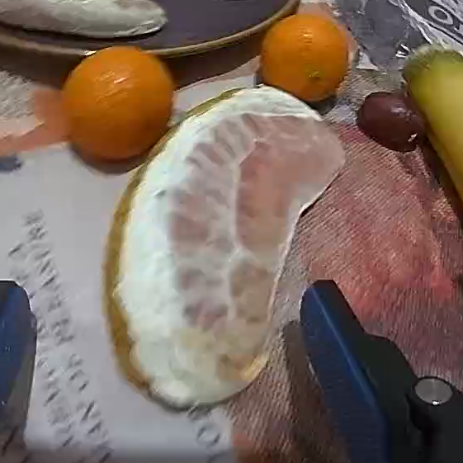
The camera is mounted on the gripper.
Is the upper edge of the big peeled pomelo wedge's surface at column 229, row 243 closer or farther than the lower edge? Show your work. Normal (right, down, forward): x=0.53, y=-0.33, z=-0.78
Result: Farther
